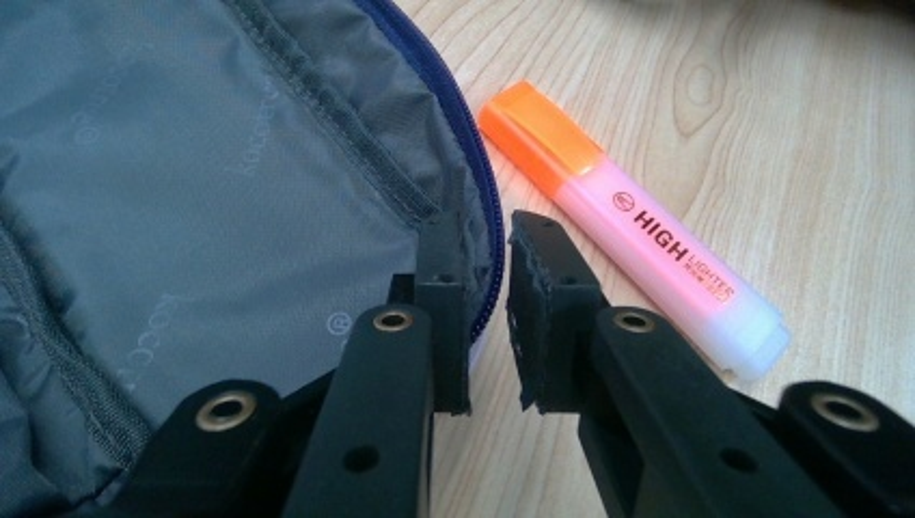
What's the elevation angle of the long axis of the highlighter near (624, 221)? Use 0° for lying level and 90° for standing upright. 1 degree
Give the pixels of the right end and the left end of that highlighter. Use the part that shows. (770, 368) and (495, 93)
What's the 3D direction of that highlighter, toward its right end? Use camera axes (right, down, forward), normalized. (0.65, 0.73, -0.21)
